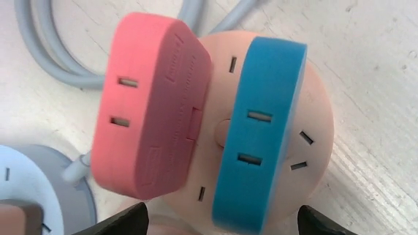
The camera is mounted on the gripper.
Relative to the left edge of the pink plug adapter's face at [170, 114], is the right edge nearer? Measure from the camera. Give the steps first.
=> Normal (right, down, forward): [0.93, 0.22, -0.31]
Result: No.
